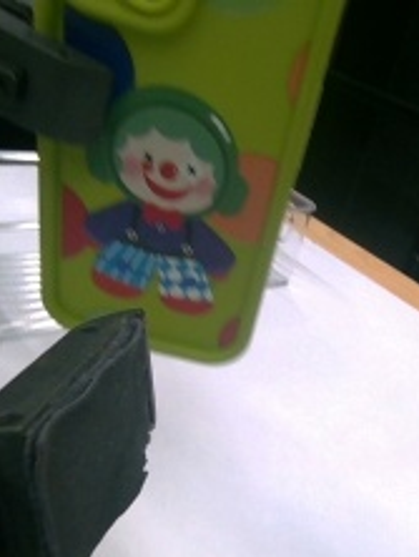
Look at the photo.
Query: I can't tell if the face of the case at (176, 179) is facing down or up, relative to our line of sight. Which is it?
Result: Down
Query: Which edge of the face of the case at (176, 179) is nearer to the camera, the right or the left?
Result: The right edge
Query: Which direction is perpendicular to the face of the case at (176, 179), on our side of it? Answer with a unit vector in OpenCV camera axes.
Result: x=-0.20, y=0.51, z=-0.83
